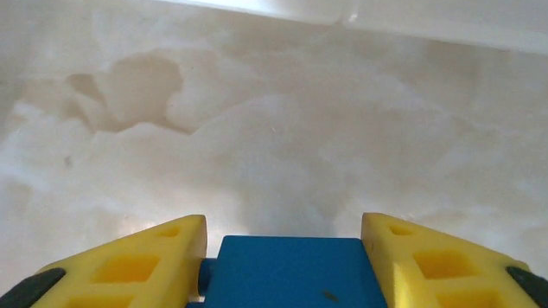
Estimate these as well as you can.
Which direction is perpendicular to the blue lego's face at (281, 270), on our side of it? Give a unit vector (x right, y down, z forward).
[0.02, -0.89, -0.45]
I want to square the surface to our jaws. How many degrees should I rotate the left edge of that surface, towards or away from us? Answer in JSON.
{"turn": "away", "degrees": 1}
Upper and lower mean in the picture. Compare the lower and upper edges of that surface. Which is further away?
Upper
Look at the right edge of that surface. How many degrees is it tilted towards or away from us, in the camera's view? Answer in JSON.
{"direction": "away", "degrees": 2}
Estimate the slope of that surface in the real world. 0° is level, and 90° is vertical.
80 degrees
